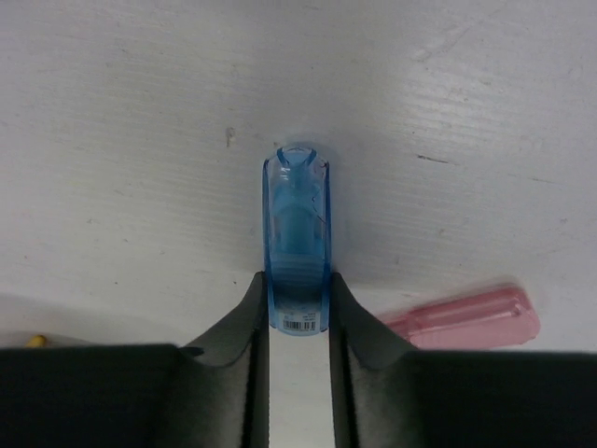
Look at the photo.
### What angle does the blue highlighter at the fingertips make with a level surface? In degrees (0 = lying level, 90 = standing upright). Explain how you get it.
Ends: upper (x=295, y=145); lower (x=299, y=335)
Axis, lower to upper (right, down, forward): [-0.01, -0.90, -0.44]
Up: [-0.11, 0.62, -0.78]
Result: 12°

